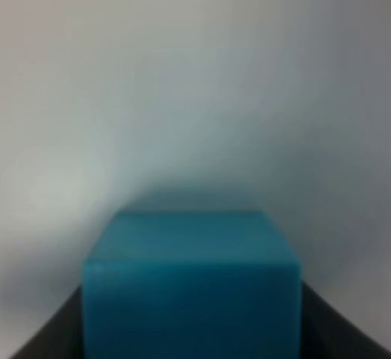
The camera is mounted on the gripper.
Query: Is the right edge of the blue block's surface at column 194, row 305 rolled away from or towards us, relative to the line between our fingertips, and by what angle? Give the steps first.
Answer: Normal (right, down, forward): [0.07, 0.17, -0.98]
Line between the fingertips: [1.00, 0.01, 0.09]
Result: Towards by 1 deg
